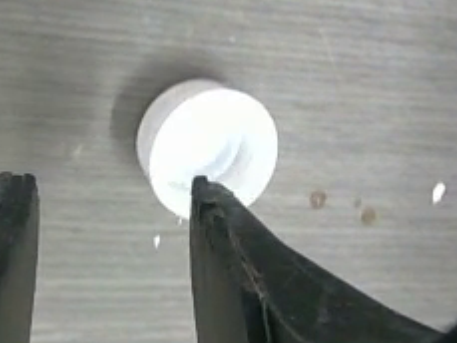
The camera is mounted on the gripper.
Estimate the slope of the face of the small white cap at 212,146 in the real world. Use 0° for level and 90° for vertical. 3 degrees
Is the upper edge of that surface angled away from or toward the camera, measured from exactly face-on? toward
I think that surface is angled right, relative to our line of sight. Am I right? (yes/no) yes
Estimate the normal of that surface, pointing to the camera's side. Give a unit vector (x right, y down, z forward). [0.33, 0.39, -0.86]
